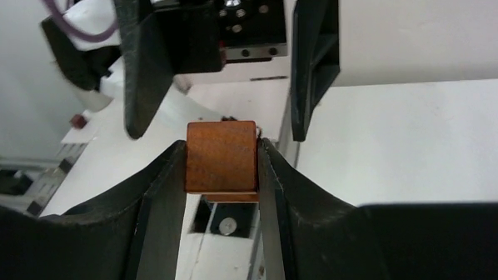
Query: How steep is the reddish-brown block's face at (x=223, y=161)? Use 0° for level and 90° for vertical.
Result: 29 deg.
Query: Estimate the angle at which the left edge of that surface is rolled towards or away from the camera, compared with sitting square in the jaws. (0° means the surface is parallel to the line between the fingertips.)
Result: 5 deg away.
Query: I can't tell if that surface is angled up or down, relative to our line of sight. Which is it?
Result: Up.
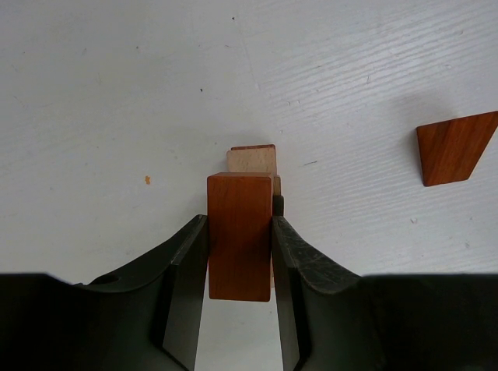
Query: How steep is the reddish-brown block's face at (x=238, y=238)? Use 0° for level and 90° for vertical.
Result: 3 deg.
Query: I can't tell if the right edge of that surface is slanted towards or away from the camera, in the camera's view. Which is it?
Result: Towards.
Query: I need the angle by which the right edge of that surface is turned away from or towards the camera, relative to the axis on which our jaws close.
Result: 6 deg towards.
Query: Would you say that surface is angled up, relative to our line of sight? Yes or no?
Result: No.
